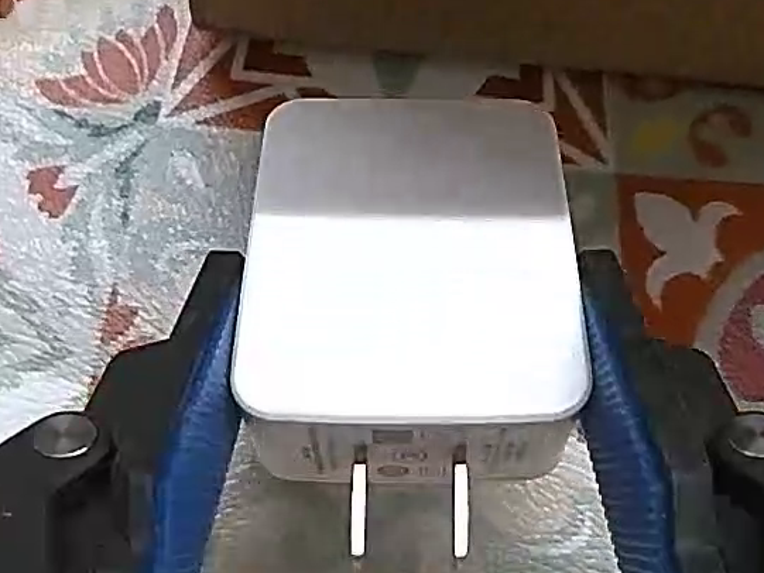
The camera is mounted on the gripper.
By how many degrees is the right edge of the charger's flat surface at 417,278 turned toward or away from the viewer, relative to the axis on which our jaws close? Away by 2°.
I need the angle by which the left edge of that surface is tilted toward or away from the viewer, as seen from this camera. Toward by 4°.
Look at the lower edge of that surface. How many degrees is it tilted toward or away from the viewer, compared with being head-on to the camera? Toward by 23°.
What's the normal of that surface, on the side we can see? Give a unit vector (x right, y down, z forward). x=0.02, y=-0.38, z=-0.92
